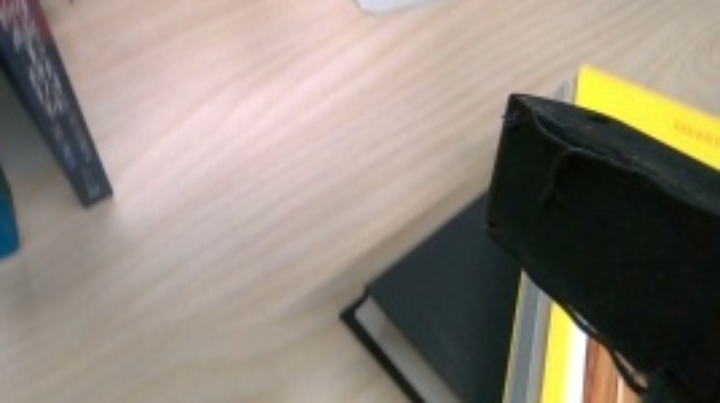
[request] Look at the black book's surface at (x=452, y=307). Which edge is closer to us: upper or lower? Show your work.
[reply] Normal (right, down, forward): (0.25, -0.41, -0.88)
Result: lower
